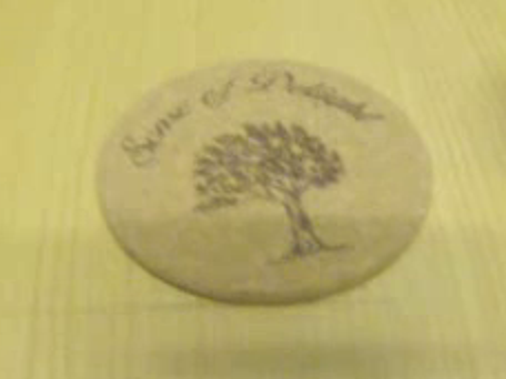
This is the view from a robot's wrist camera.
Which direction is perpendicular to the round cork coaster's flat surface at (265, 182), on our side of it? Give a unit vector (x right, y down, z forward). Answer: x=-0.01, y=-0.57, z=-0.82
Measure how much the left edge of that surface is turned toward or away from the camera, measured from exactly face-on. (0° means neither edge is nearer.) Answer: 0 degrees.
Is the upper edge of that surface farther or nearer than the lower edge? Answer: Farther.
